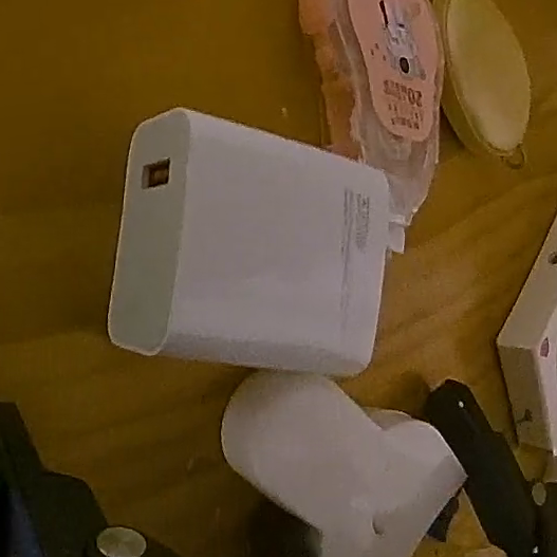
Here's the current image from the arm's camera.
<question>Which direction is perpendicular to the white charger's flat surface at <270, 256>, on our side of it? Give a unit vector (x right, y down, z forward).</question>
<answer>x=0.62, y=0.07, z=-0.78</answer>
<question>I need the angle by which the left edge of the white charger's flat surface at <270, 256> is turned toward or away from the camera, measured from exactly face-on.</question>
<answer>38° toward</answer>
